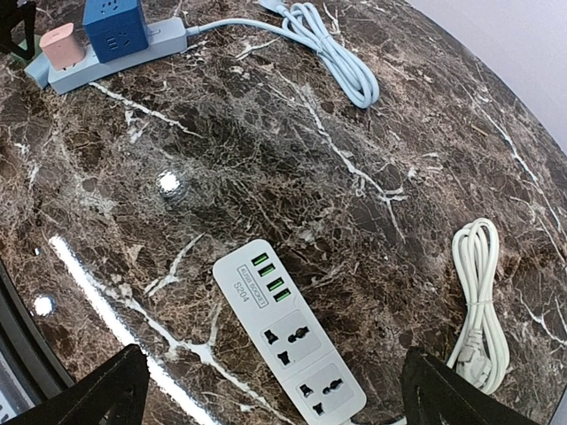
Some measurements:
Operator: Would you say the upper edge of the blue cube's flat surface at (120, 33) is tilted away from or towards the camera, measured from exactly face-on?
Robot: towards
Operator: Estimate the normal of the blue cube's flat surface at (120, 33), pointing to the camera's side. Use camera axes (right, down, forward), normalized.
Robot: x=0.34, y=0.90, z=-0.27
